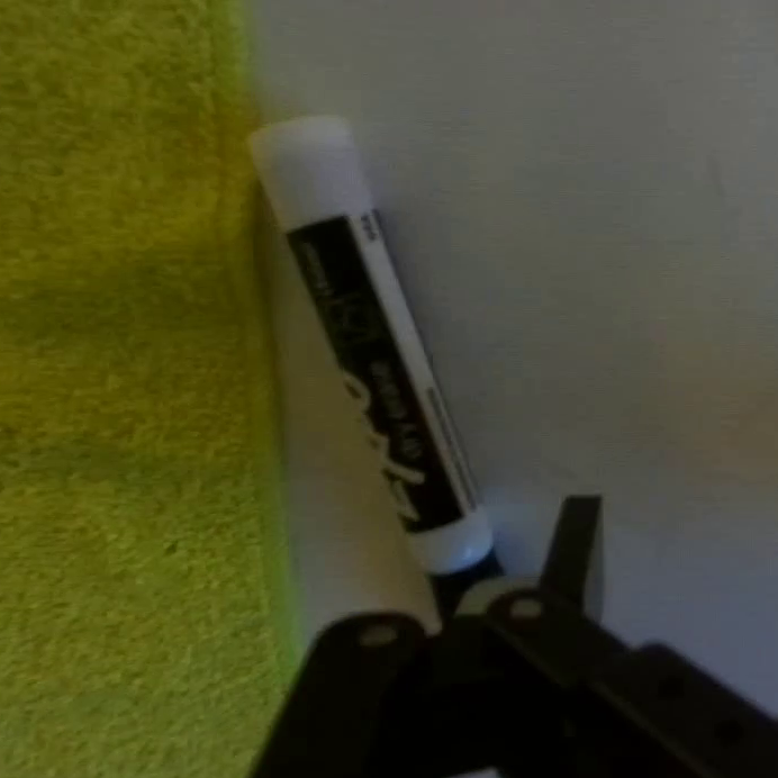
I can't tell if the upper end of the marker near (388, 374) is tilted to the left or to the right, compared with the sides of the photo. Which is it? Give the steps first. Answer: Ends: upper (288, 120); lower (478, 604)
Result: left
